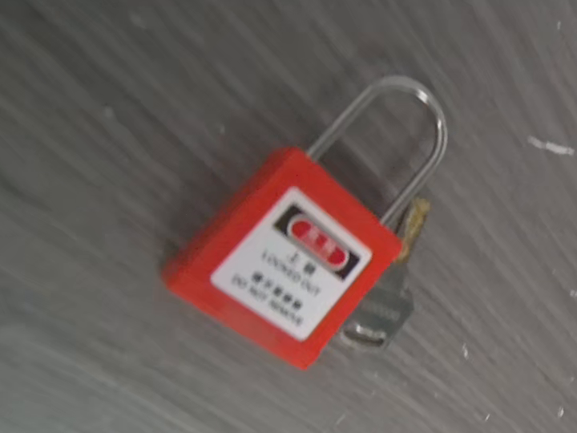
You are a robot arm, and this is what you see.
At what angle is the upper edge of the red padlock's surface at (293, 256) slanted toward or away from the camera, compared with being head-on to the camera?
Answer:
toward the camera by 8°
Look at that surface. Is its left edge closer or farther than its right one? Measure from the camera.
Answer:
closer
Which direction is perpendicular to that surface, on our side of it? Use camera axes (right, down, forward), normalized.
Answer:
x=0.23, y=0.08, z=-0.97
